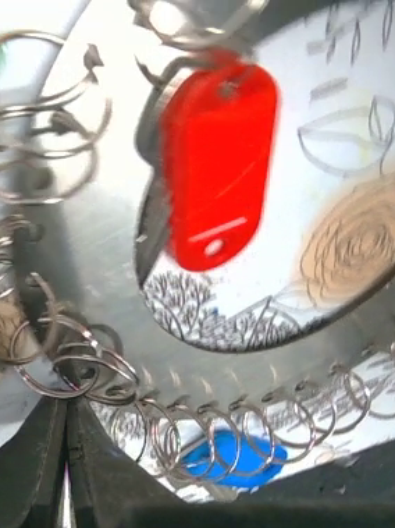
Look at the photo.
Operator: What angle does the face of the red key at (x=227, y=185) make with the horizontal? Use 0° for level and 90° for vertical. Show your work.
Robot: Normal (right, down, forward): [0.45, 0.59, -0.67]
Up: [0.43, 0.54, -0.72]
Result: 5 degrees.
